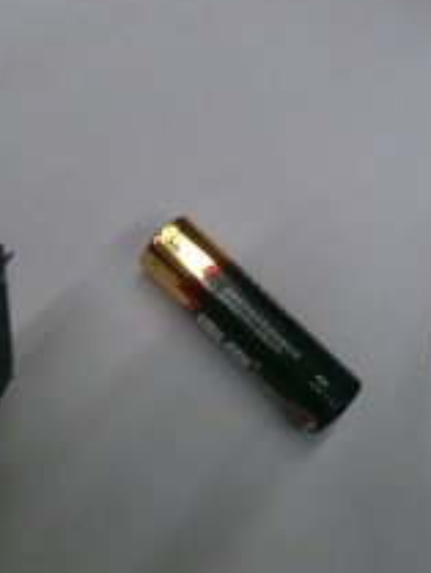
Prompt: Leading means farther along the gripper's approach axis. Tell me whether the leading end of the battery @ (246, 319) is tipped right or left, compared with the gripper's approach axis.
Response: left

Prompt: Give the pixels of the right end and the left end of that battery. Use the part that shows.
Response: (341, 413) and (157, 231)

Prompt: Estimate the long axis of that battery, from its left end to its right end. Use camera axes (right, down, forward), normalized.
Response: x=0.70, y=0.70, z=-0.14

